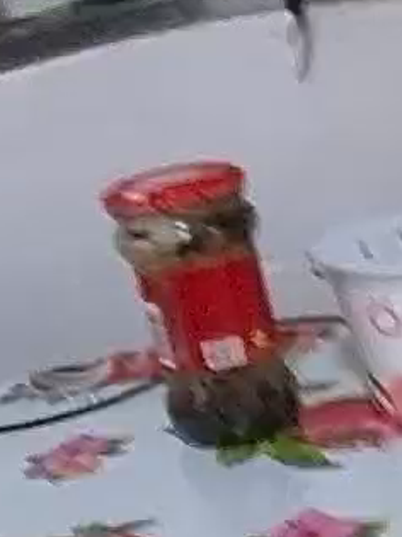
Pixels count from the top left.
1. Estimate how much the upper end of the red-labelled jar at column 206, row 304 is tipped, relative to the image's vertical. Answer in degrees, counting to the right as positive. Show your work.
Ends: upper column 168, row 165; lower column 241, row 445
Result: -15
